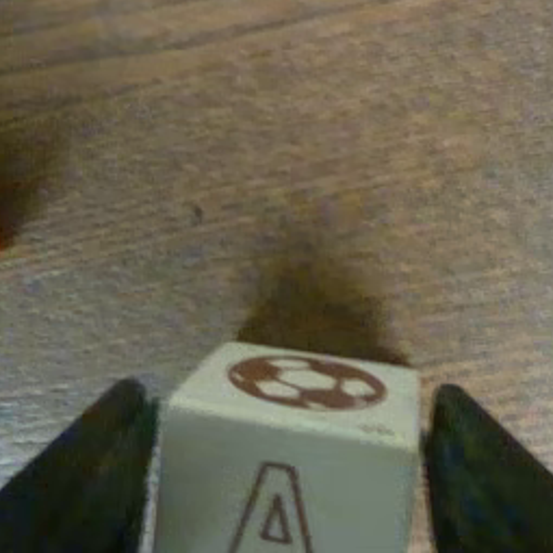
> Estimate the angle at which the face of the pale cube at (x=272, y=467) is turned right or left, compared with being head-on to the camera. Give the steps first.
Normal (right, down, forward): x=-0.12, y=0.11, z=-0.99
Result: left by 8°
